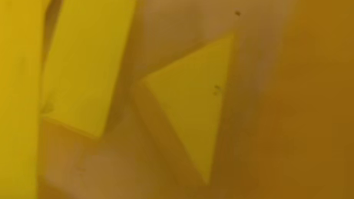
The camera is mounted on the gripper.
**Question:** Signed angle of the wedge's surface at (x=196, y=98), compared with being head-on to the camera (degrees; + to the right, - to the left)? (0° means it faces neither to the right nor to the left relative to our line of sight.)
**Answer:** 19

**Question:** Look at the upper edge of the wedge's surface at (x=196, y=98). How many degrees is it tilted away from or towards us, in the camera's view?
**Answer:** Away by 6 deg

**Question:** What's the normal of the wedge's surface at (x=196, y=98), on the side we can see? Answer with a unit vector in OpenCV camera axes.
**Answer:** x=0.30, y=-0.10, z=-0.95

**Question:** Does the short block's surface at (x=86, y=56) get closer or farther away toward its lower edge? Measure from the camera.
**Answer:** Closer

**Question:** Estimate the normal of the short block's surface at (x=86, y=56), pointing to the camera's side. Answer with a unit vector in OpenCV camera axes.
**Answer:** x=0.28, y=-0.16, z=-0.95

